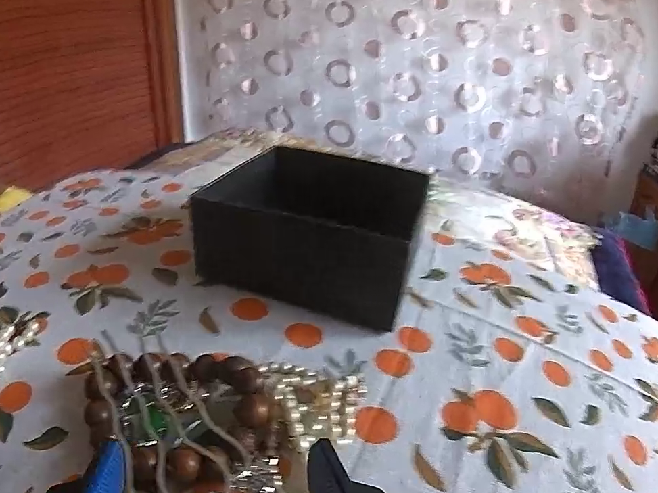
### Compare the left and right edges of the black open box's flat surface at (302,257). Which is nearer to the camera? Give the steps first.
Normal (right, down, forward): [-0.31, 0.44, -0.84]
Result: Right.

